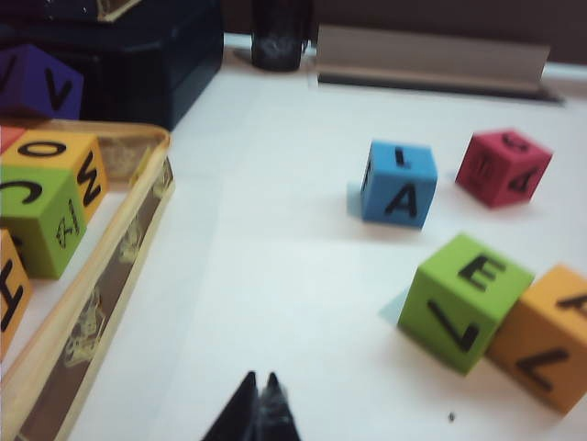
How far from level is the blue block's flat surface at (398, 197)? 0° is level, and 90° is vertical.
89°
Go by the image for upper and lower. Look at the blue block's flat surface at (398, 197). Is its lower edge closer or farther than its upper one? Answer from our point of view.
Farther
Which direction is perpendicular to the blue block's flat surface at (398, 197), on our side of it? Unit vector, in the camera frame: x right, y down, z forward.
[-0.10, 0.59, -0.80]
